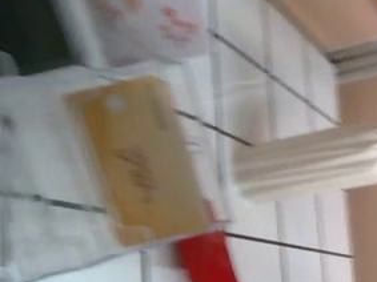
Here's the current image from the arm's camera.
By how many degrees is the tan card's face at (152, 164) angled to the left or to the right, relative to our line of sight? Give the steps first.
Normal (right, down, forward): [-0.31, 0.04, -0.95]
Result: 21° to the left
